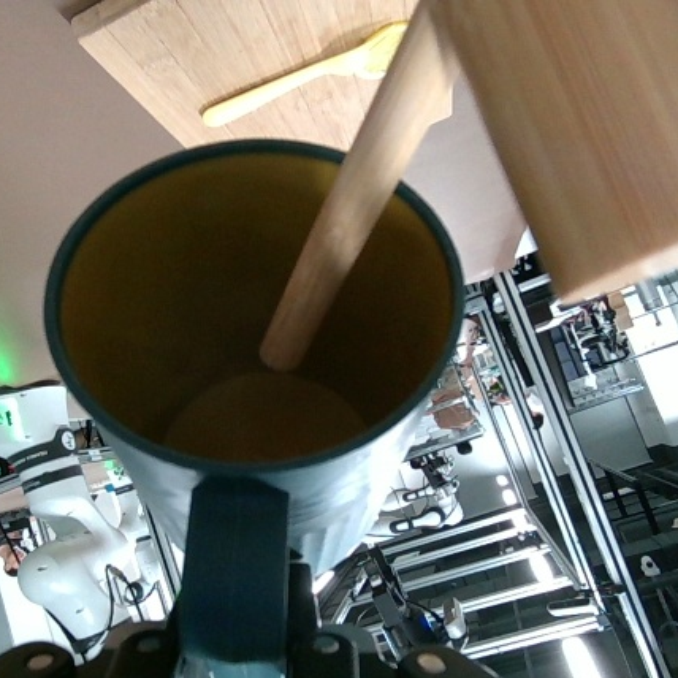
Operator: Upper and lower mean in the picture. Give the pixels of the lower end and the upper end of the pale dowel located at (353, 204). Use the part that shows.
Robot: (272, 368) and (450, 10)
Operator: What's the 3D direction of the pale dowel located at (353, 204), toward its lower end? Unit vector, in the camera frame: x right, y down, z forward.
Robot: [-0.34, 0.54, 0.77]
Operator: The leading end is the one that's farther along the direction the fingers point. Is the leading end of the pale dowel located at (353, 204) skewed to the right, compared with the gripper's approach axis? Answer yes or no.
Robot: No.
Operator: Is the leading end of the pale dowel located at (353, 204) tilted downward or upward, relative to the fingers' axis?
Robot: Down.
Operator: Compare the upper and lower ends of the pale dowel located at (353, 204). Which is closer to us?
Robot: Upper.
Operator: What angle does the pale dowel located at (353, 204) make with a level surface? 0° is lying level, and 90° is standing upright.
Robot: 15 deg.
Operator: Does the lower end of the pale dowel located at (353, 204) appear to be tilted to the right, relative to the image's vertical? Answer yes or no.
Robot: No.
